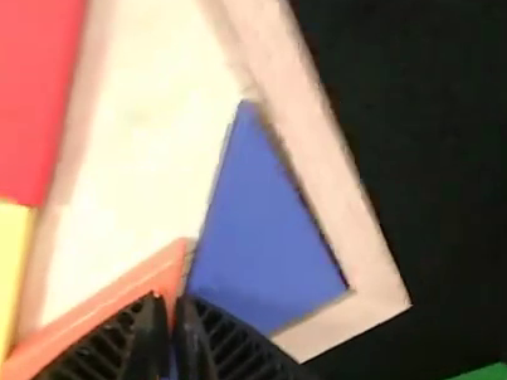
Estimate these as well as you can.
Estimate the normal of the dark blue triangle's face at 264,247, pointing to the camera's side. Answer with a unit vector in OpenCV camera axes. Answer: x=0.17, y=0.26, z=-0.95
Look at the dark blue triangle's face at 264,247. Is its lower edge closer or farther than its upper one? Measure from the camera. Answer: Farther.
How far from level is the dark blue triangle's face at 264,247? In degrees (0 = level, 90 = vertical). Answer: 2 deg.
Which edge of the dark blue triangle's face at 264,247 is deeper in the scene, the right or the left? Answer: The right edge.
